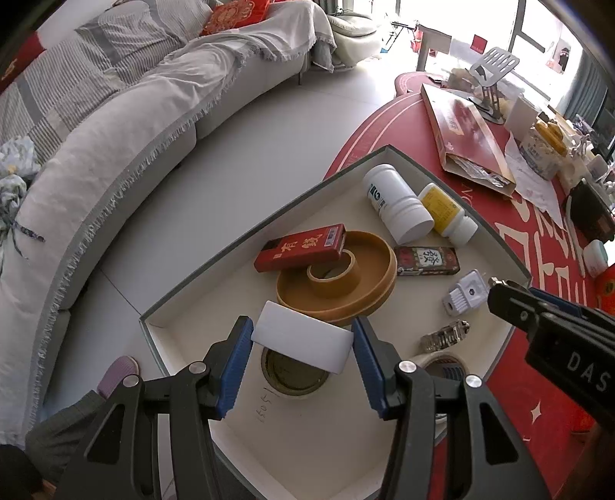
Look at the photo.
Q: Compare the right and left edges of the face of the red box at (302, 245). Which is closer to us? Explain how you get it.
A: Normal (right, down, forward): [-0.38, -0.73, -0.57]
Result: The right edge
